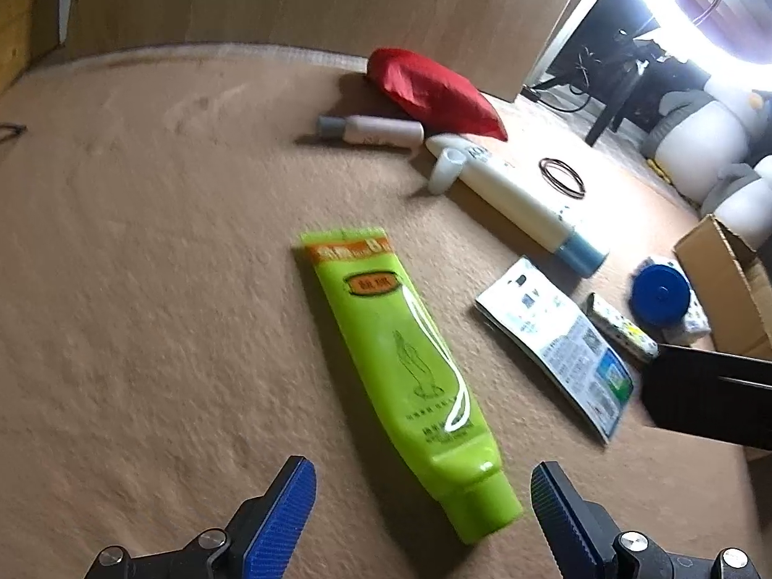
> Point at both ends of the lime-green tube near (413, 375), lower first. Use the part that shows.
(493, 532) and (335, 217)
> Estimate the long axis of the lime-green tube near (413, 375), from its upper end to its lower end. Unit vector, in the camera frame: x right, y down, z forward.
(0.39, 0.76, -0.51)
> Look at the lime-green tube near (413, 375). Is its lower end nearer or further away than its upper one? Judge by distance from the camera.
Nearer.
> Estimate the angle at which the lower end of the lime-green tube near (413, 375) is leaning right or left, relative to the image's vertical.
Right by 27 degrees.
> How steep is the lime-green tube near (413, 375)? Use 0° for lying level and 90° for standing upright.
4 degrees.
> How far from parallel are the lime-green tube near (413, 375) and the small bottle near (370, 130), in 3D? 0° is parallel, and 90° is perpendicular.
79 degrees.
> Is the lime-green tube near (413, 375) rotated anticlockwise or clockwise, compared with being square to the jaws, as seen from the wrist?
Anticlockwise.
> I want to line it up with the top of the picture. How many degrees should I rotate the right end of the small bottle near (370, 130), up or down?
Turn it up by 5 degrees.
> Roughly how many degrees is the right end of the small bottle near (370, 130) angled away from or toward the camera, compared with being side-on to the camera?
Away by 15 degrees.
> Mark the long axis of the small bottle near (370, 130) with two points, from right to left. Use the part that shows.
(424, 136) and (317, 127)
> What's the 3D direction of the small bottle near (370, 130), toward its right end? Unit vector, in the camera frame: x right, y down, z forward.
(0.95, -0.03, 0.31)
